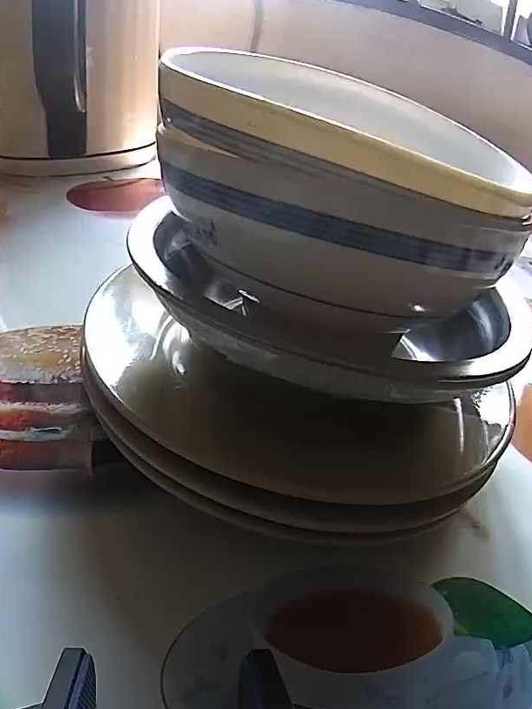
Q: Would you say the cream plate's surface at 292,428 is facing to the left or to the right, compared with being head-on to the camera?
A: Right.
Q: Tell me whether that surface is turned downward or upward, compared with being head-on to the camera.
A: Up.
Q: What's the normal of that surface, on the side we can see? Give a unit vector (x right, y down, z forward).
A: x=0.16, y=-0.80, z=-0.57
